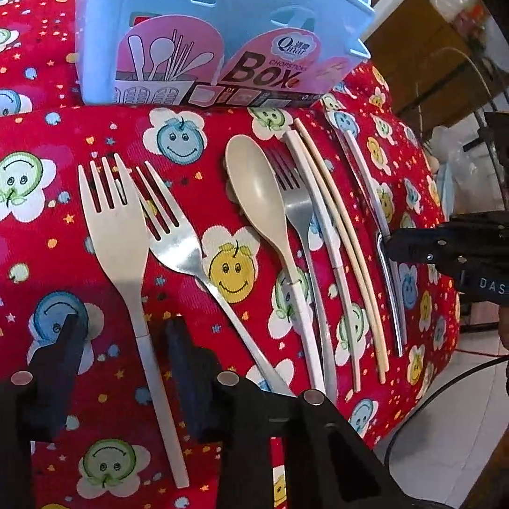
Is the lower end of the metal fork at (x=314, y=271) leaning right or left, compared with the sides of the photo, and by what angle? Right by 12°
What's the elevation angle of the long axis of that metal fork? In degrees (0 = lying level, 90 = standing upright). 2°
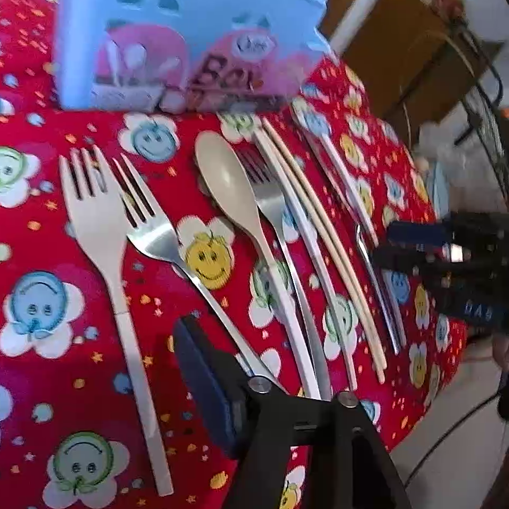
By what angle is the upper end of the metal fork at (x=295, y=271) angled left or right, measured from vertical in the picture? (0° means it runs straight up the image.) Left by 17°
